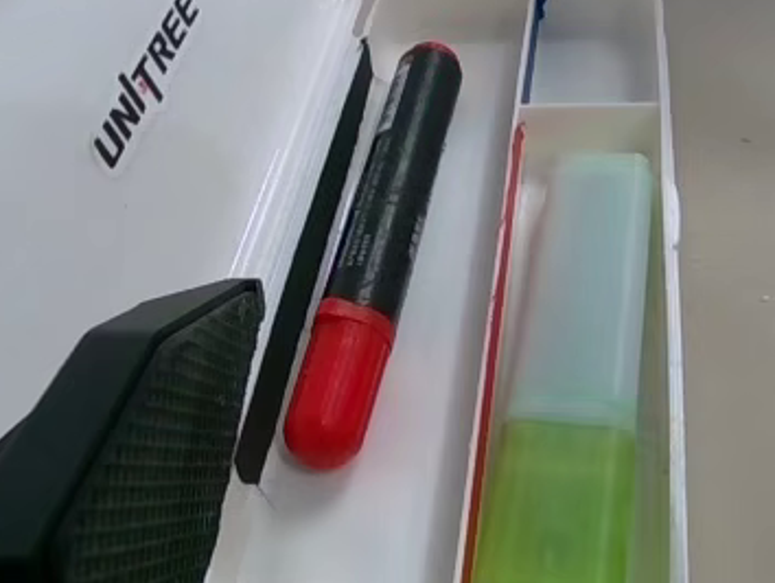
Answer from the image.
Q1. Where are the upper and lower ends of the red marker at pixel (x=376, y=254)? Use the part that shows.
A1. (x=436, y=43) and (x=315, y=468)

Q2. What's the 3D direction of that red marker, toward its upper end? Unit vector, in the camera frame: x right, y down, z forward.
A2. x=0.21, y=-0.81, z=0.54

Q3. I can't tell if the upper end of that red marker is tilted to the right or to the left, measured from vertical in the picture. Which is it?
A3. Right.

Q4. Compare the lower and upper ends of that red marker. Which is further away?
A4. Upper.

